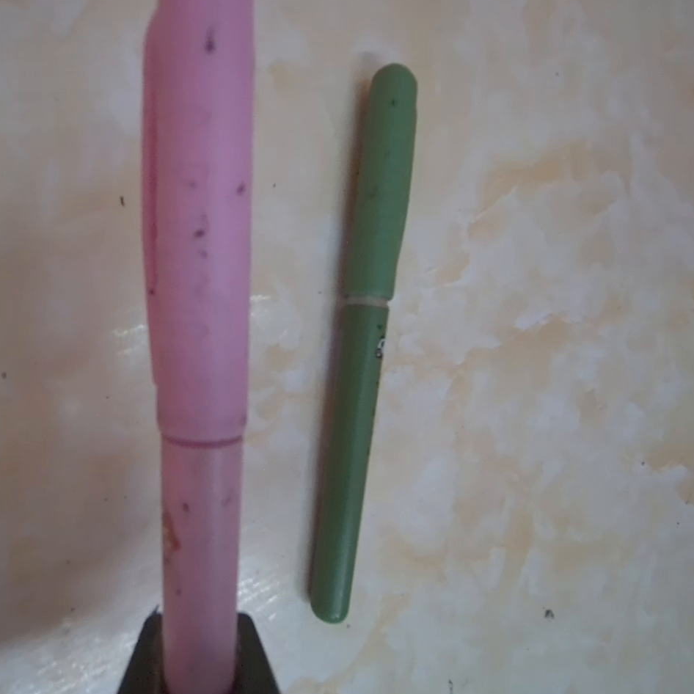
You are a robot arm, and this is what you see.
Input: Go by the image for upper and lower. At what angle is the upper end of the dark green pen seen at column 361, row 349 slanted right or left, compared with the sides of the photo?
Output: 7 deg right
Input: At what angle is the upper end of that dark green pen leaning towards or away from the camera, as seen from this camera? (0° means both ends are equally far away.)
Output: 3 deg away
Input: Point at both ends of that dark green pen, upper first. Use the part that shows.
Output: column 398, row 64 and column 325, row 621
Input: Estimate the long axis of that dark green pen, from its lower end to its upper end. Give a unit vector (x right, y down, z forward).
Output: x=0.13, y=-0.99, z=0.05
